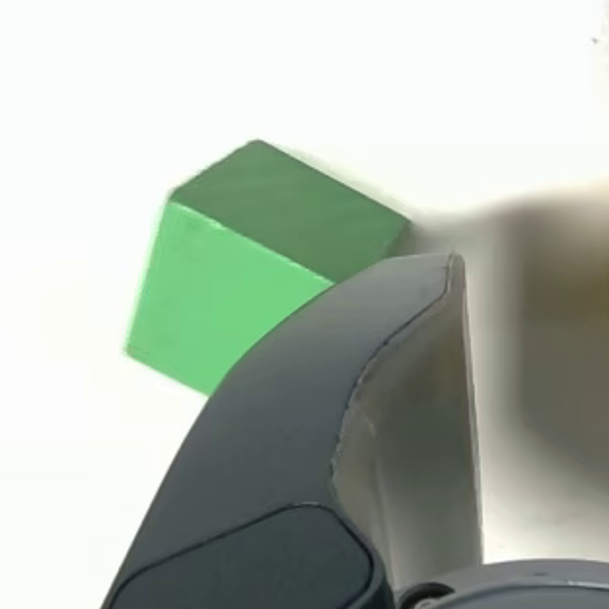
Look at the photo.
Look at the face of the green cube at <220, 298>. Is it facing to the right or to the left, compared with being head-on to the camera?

To the left

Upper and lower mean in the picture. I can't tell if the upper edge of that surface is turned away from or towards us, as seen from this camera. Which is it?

Towards us

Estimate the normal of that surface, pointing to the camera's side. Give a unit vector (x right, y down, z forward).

(-0.34, 0.42, -0.85)

